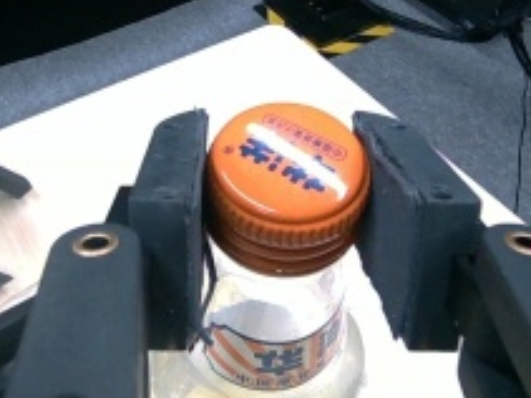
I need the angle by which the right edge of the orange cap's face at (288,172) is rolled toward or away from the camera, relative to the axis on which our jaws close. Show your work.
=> Normal (right, down, forward): [0.06, -0.61, -0.79]
Line between the fingertips: [1.00, 0.00, 0.07]
Result: away by 1 degree
